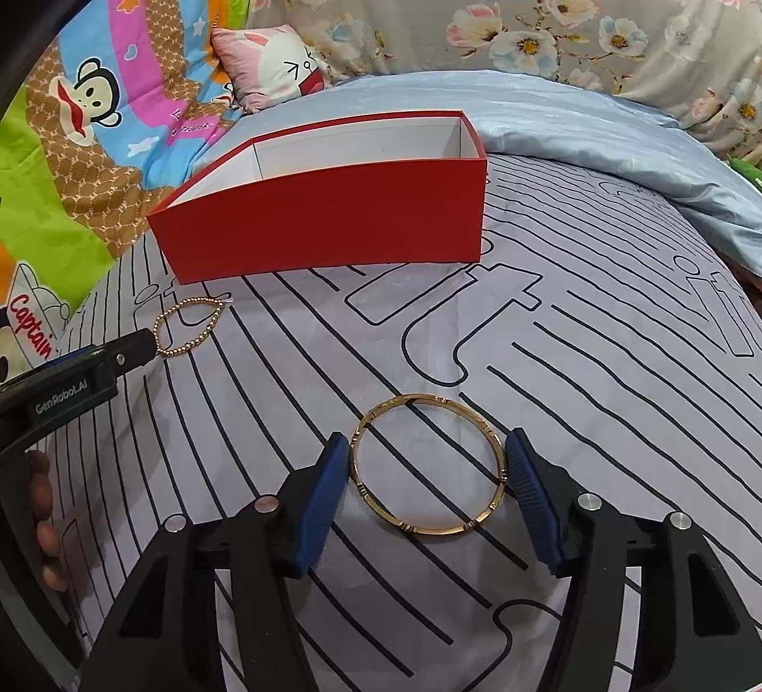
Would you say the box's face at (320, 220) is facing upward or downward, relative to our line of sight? downward
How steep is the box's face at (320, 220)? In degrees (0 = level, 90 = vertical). 89 degrees
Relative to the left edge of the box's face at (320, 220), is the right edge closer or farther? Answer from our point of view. closer
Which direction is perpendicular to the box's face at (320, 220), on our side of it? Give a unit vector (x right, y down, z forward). (-0.10, 0.78, -0.62)
